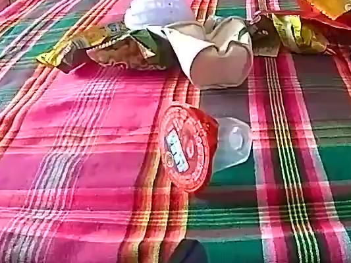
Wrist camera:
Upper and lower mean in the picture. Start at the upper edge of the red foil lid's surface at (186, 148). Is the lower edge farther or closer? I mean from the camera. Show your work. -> Normal (right, down, forward): (-0.81, 0.15, -0.57)
Result: Farther.
